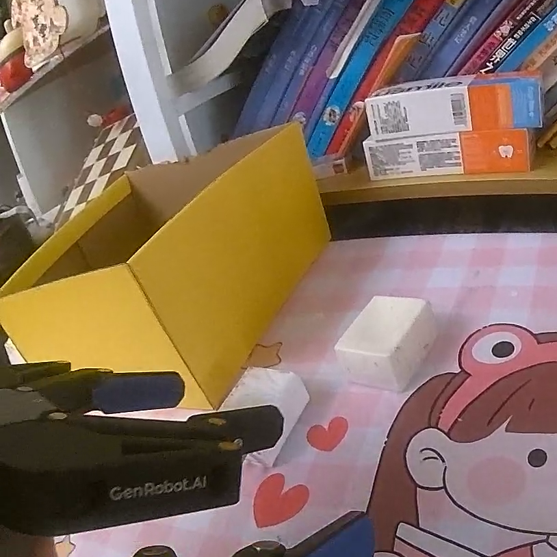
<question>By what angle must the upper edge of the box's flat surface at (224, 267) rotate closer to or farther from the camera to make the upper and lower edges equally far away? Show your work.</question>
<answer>Normal (right, down, forward): x=0.82, y=-0.05, z=-0.58
Result: turn it closer to the camera by 6°</answer>
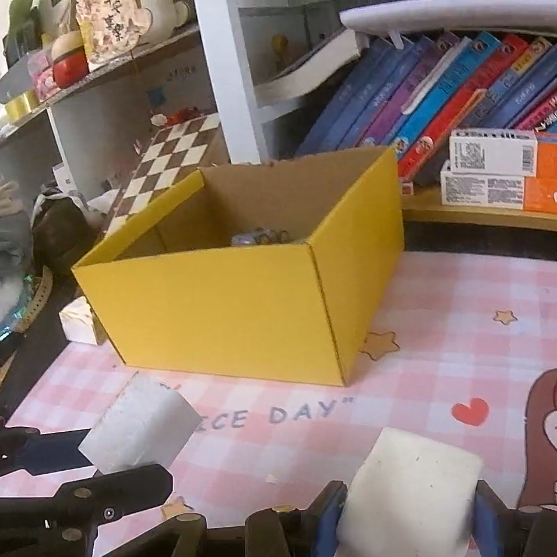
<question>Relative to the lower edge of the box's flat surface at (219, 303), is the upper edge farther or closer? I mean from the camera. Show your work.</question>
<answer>Normal (right, down, forward): x=-0.40, y=0.55, z=-0.73
Result: closer</answer>
